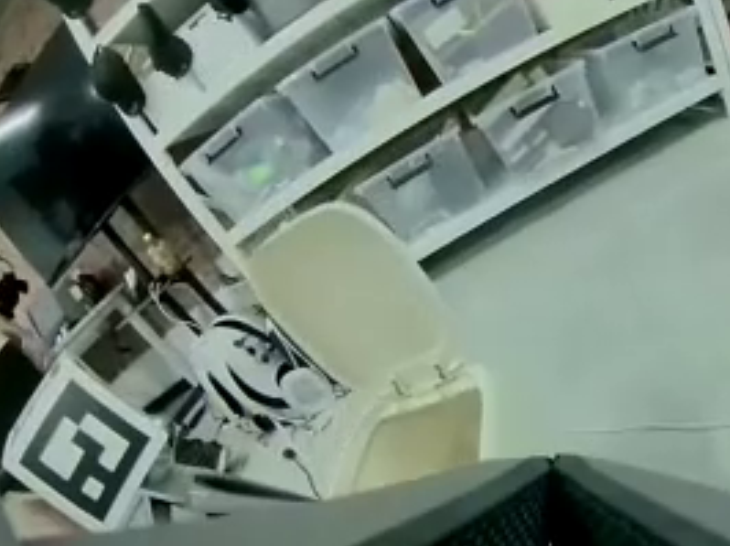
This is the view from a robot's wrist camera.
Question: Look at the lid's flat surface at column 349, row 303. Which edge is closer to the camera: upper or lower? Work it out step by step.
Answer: Normal (right, down, forward): x=-0.28, y=0.58, z=-0.77
Result: upper

